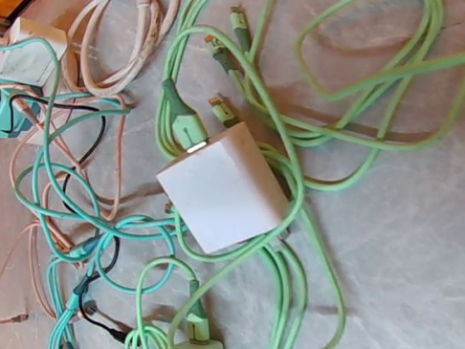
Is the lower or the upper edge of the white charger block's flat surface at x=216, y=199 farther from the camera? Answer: lower
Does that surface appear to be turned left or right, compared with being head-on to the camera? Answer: left
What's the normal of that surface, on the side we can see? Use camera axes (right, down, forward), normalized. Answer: x=-0.32, y=0.41, z=-0.86
